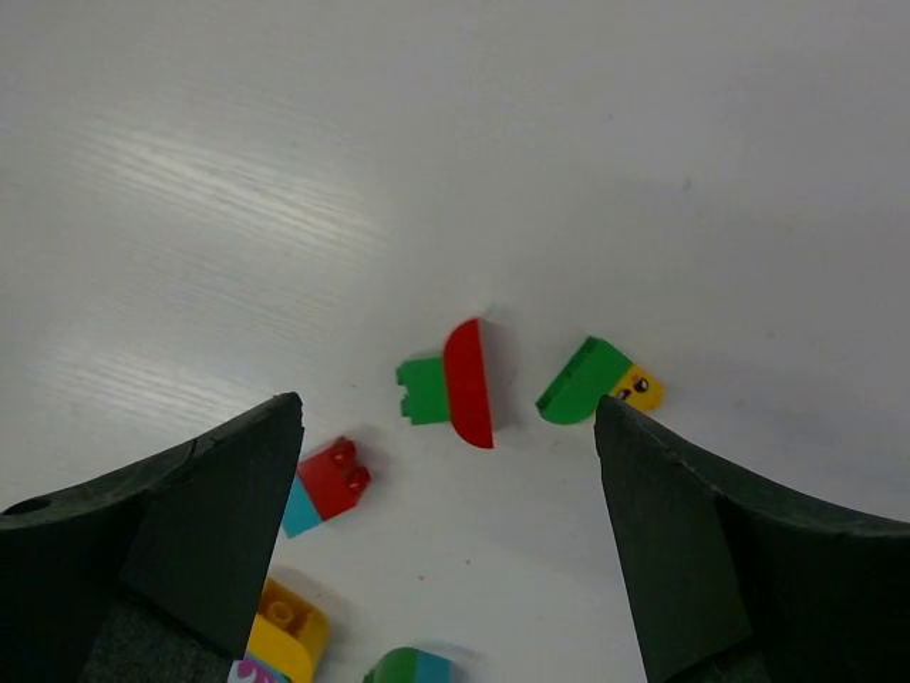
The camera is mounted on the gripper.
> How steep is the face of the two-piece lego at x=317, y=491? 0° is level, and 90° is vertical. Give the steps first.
Normal (right, down, forward): [0.00, 0.05, -1.00]
Up: [-0.04, 0.08, -1.00]
Result: 2°
